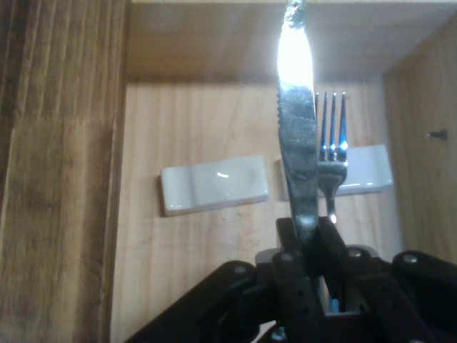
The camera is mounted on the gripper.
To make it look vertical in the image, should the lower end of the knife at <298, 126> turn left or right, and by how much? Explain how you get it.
Ends: lower <306, 245>; upper <290, 0>
Result: turn it left by 4 degrees
